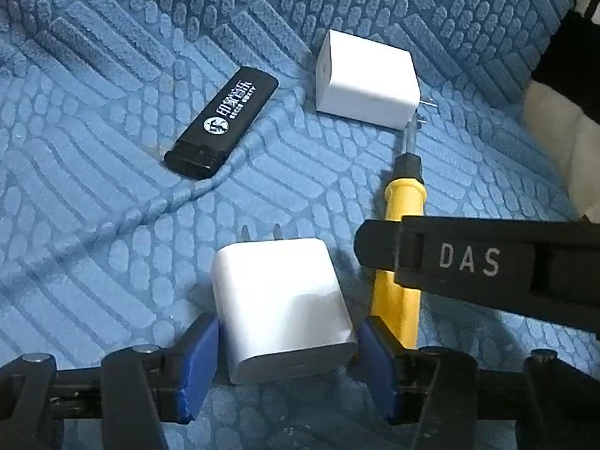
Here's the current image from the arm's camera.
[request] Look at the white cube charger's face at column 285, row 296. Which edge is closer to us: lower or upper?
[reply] the lower edge
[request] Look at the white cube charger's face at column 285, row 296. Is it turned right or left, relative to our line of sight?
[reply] right
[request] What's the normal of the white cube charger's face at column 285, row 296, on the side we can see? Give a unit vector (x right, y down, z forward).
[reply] [0.18, -0.62, -0.76]
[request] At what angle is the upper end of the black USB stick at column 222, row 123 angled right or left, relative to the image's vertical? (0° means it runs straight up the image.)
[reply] 37° right
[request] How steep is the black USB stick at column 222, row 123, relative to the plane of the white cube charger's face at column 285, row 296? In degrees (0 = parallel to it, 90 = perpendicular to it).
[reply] 1°
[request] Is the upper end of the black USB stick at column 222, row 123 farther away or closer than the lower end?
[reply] farther away
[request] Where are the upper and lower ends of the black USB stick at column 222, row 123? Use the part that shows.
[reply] column 263, row 69 and column 181, row 178
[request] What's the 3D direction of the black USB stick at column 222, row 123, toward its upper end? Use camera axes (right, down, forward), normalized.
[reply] [0.32, -0.70, 0.63]
